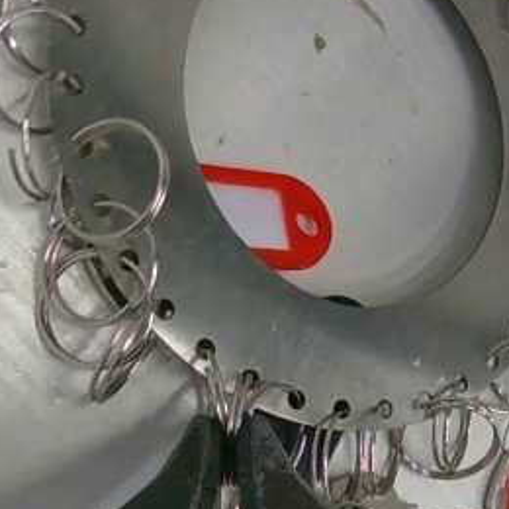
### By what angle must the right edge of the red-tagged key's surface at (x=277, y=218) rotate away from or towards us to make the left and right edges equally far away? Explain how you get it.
Normal (right, down, forward): (0.49, -0.19, -0.85)
Result: Turn it 32 deg towards us

